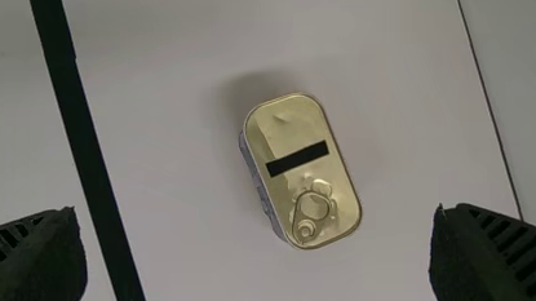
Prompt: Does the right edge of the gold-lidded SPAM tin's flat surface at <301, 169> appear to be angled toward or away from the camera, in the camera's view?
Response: Away

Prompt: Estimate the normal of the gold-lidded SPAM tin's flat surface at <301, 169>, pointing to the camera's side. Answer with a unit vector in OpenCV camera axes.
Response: (0.16, -0.14, -0.98)

